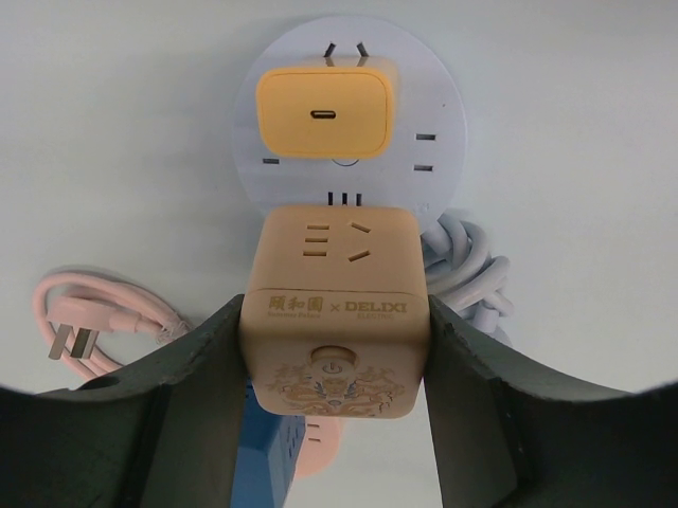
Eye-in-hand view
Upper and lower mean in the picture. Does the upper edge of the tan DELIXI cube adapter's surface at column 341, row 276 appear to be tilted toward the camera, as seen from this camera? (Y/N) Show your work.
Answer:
Normal (right, down, forward): [0.00, -0.66, -0.75]
Result: N
